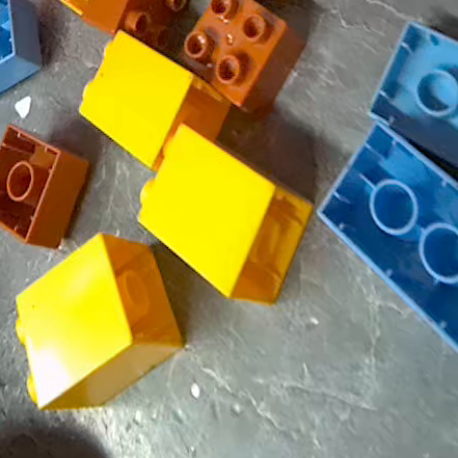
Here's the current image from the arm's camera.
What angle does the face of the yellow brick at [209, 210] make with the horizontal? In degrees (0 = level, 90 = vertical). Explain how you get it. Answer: Normal (right, down, forward): x=-0.44, y=-0.11, z=-0.89
Up: x=-0.44, y=-0.11, z=-0.89
Result: 1°.
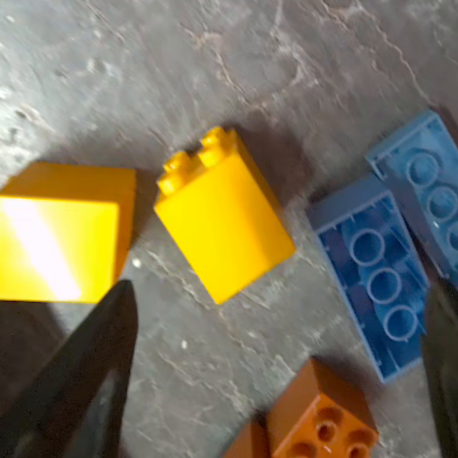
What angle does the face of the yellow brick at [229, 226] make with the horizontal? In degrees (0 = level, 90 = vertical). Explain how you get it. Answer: Normal (right, down, forward): x=0.05, y=0.44, z=-0.90
Up: x=0.03, y=0.43, z=-0.90
Result: 1°.
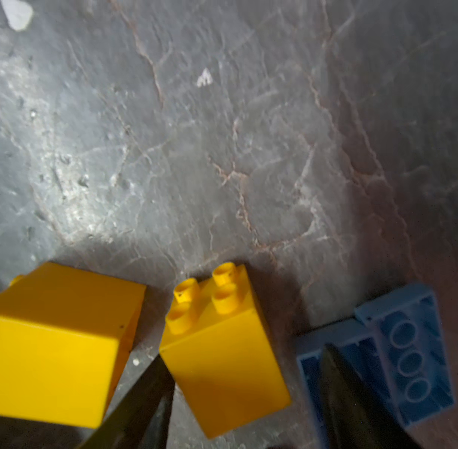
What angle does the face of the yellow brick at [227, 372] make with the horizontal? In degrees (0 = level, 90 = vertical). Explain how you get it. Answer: Normal (right, down, forward): x=0.04, y=0.27, z=-0.96
Up: x=0.05, y=0.27, z=-0.96
Result: 1°.
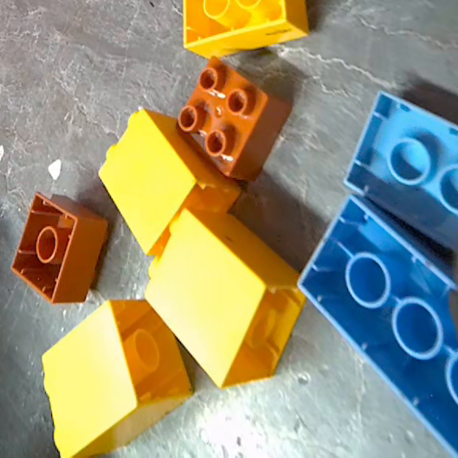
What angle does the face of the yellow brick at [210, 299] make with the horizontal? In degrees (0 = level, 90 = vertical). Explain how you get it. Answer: Normal (right, down, forward): x=-0.53, y=-0.04, z=-0.85
Up: x=-0.54, y=-0.04, z=-0.84
Result: 1°.
